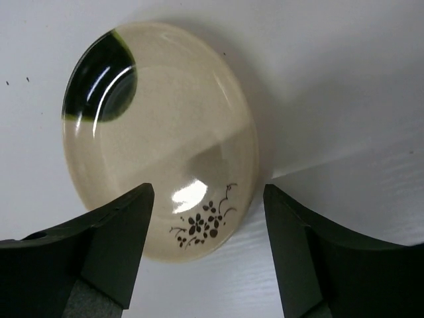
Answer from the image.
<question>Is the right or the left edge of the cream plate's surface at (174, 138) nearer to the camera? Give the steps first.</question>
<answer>Normal (right, down, forward): x=-0.44, y=0.20, z=-0.88
Result: right</answer>
